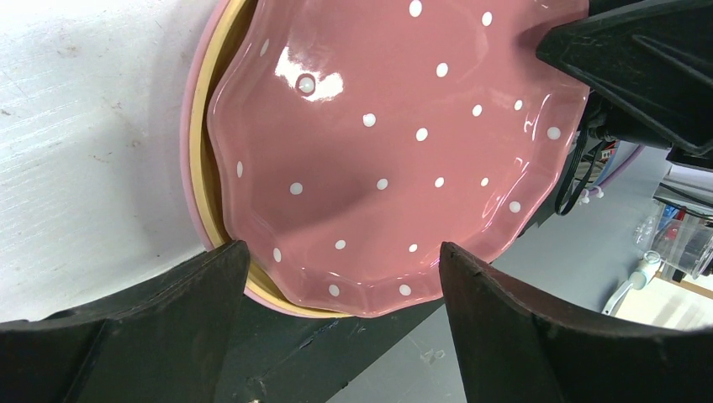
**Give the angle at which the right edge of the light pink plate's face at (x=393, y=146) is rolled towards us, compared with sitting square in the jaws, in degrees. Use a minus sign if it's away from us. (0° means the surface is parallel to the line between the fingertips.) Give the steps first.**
Normal (right, down, forward): (0.41, 0.43, -0.80)
Line between the fingertips: (1.00, 0.01, -0.01)
Result: -25

